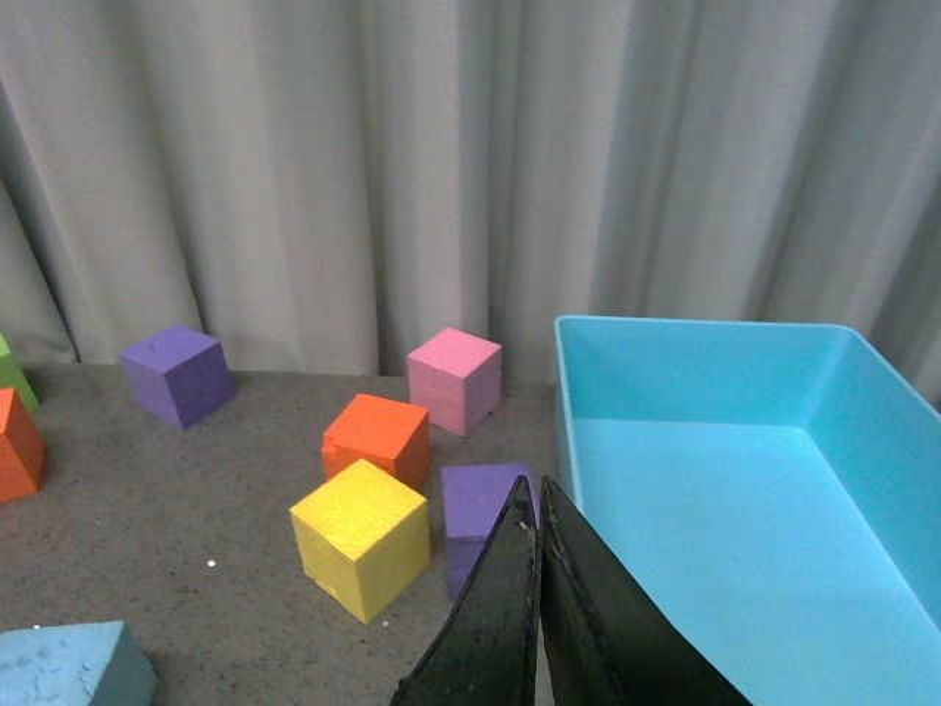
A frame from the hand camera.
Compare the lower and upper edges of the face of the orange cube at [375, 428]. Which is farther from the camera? upper
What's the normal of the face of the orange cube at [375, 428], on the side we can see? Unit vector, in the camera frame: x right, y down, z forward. x=0.02, y=-0.86, z=-0.50
